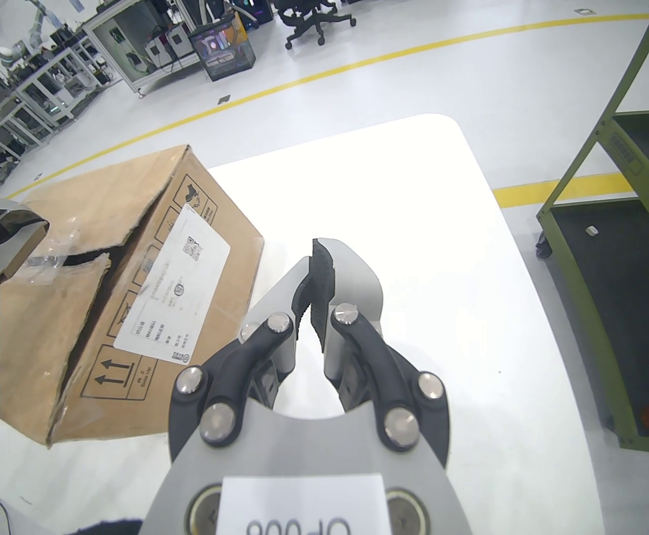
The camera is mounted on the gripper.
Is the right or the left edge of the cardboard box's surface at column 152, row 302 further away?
The right edge.
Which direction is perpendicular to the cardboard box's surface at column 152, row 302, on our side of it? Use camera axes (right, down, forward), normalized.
[0.95, -0.01, -0.31]
